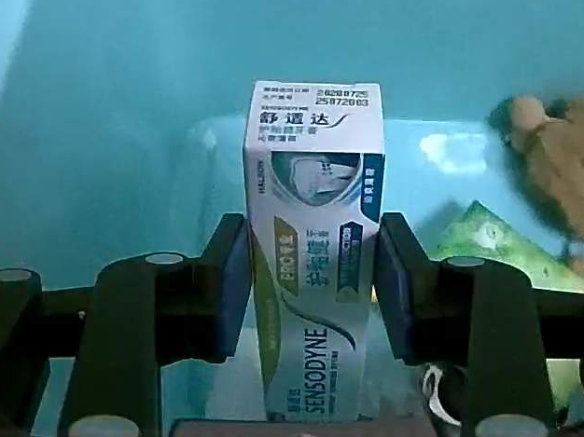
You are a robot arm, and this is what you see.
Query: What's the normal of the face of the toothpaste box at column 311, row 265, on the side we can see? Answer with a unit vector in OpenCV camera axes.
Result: [-0.09, 0.61, -0.79]
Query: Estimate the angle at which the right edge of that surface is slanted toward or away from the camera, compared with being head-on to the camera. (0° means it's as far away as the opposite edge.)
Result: Toward the camera by 5 deg
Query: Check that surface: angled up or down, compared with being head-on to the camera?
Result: Down
